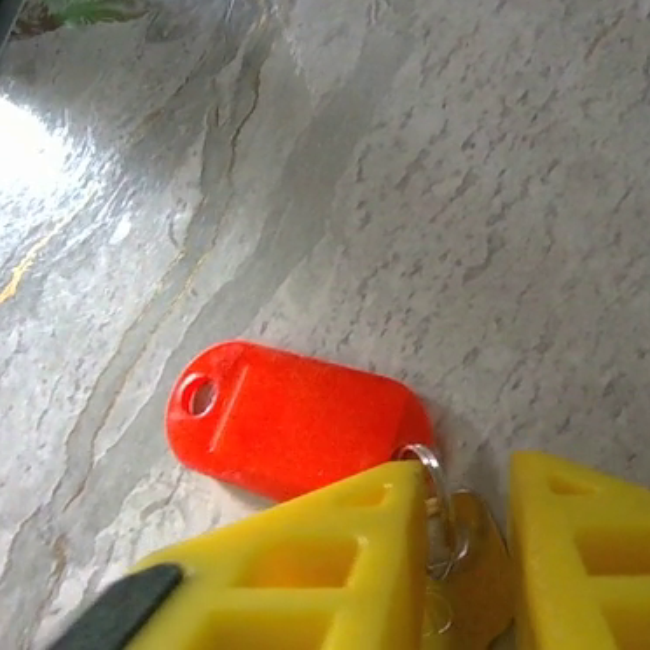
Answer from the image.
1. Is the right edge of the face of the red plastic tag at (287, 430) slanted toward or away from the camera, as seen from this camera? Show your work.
Normal (right, down, forward): (-0.48, -0.22, -0.85)
Result: Toward
